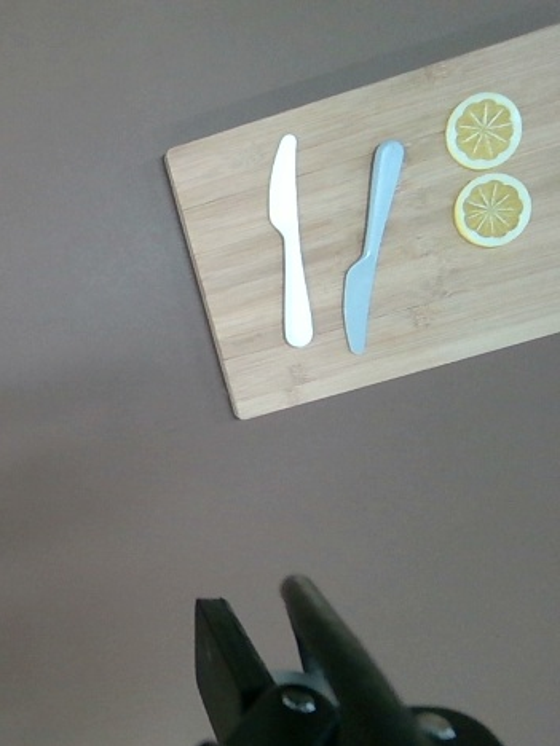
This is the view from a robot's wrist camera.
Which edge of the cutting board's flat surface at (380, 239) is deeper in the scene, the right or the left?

Right

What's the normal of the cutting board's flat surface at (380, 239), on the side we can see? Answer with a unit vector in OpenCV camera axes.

(0.29, 0.09, -0.95)

